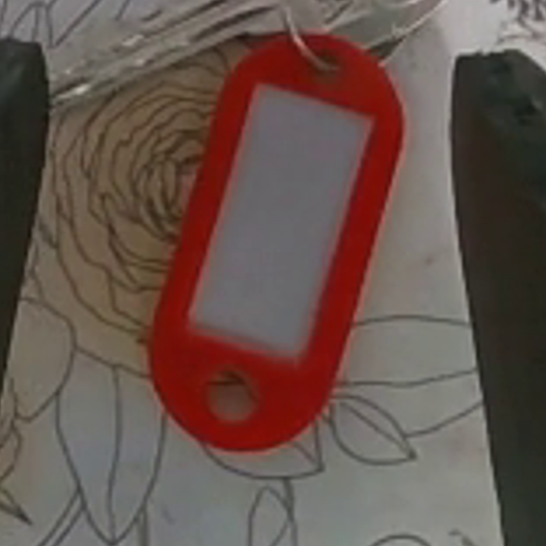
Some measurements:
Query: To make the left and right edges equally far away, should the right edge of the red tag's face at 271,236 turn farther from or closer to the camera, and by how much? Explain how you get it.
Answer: Normal (right, down, forward): x=-0.04, y=0.15, z=-0.99
Result: Turn it 2° farther from the camera
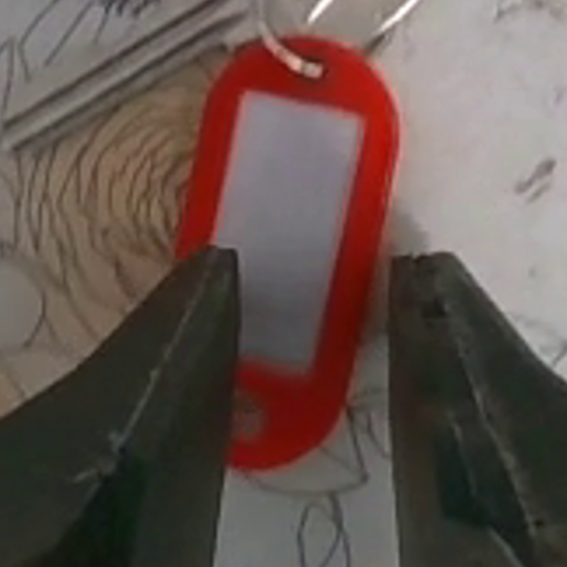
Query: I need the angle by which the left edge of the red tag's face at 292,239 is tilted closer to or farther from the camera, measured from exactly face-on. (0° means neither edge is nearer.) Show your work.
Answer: Normal (right, down, forward): x=-0.14, y=0.13, z=-0.98
Result: 7° farther from the camera
